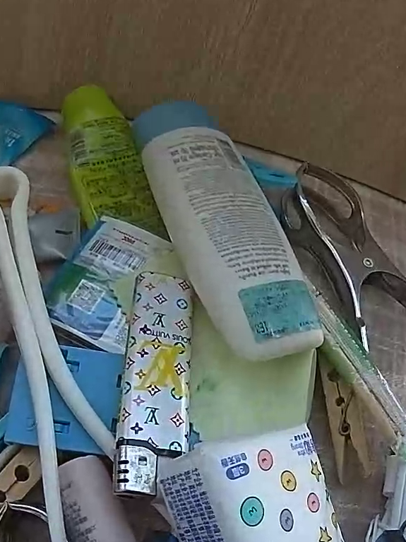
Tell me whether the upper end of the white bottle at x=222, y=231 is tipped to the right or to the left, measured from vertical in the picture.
to the left

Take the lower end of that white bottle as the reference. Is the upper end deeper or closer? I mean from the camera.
deeper

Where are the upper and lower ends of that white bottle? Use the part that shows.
x=162, y=102 and x=281, y=364

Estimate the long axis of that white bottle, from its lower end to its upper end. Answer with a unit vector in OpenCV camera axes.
(-0.33, -0.80, 0.49)

